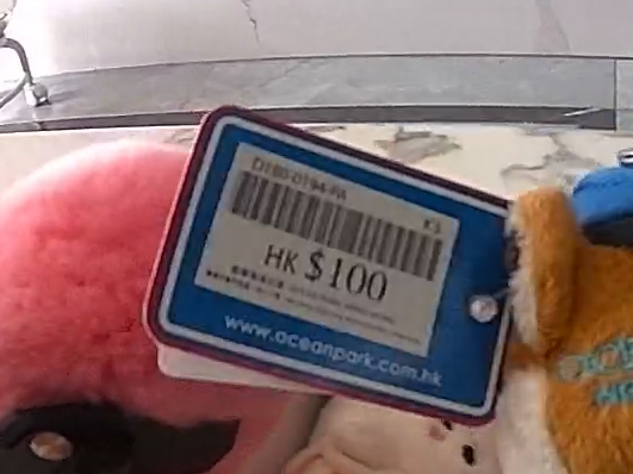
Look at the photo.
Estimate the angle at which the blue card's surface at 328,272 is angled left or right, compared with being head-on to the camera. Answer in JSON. {"direction": "right", "degrees": 10}
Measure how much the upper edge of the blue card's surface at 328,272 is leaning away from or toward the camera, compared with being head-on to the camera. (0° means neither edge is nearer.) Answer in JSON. {"direction": "away", "degrees": 6}
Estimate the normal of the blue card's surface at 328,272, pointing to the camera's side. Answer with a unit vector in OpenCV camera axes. x=0.16, y=-0.14, z=-0.98
